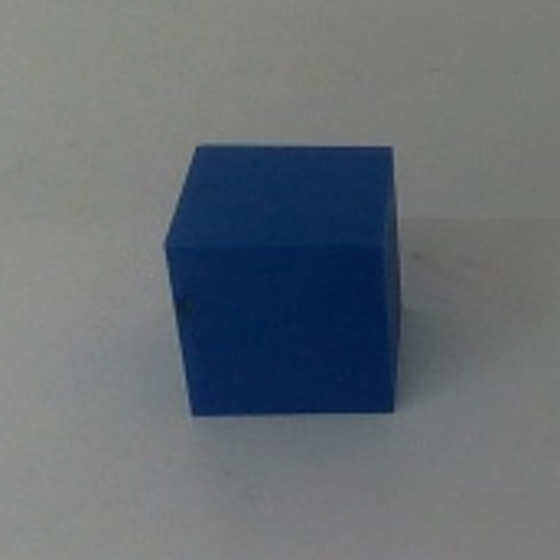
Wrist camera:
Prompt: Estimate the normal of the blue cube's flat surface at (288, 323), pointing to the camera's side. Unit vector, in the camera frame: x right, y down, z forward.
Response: x=-0.08, y=0.59, z=-0.80

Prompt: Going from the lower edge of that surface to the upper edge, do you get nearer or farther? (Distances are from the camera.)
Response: Nearer.

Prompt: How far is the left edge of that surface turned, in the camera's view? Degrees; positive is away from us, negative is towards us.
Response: 5

